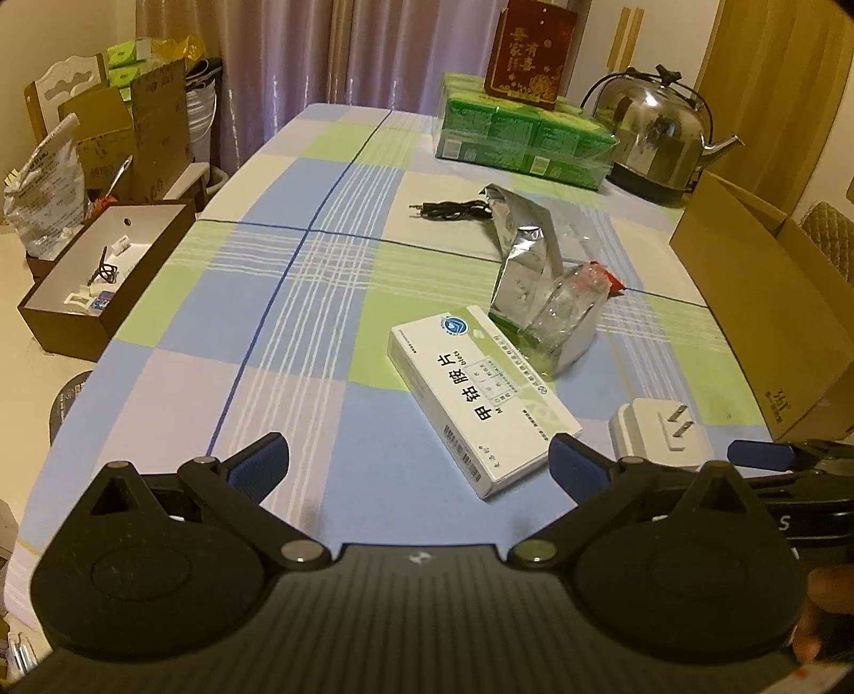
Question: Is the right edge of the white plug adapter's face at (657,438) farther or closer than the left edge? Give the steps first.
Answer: Normal (right, down, forward): [0.14, -0.65, -0.75]
Result: Farther.

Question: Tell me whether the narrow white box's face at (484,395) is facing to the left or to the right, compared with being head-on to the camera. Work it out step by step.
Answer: Normal (right, down, forward): [0.16, -0.67, -0.73]
Result: Right.

